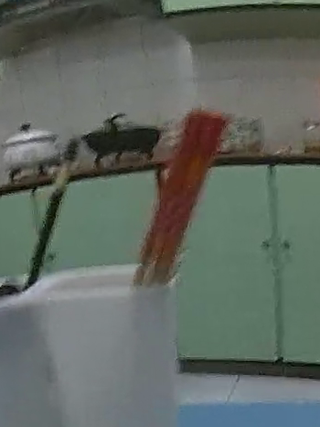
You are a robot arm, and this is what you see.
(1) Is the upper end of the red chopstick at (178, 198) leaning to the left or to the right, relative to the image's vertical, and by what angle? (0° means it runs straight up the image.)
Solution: to the right by 20°
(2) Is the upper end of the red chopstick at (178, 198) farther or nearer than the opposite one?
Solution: nearer
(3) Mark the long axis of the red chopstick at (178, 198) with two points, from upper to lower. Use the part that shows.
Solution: (210, 110) and (147, 288)
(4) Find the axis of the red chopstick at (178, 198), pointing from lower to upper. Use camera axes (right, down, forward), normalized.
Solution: x=0.27, y=-0.86, z=-0.44
